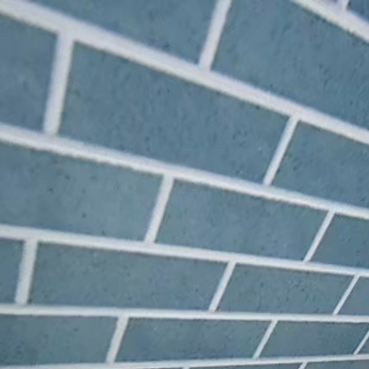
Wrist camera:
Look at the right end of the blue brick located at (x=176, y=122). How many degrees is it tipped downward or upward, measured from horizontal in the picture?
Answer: 19° downward.
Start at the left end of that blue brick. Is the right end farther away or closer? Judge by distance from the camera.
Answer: Farther away.
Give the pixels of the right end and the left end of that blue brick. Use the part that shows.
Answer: (x=280, y=157) and (x=59, y=82)
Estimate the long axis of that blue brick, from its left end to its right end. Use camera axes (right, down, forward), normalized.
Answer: (0.80, 0.12, 0.59)
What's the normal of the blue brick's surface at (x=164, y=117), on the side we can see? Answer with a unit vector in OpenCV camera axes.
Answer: (0.44, 0.55, -0.71)
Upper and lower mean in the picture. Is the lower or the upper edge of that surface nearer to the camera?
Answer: The upper edge.
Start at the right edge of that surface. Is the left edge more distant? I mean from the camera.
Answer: No.
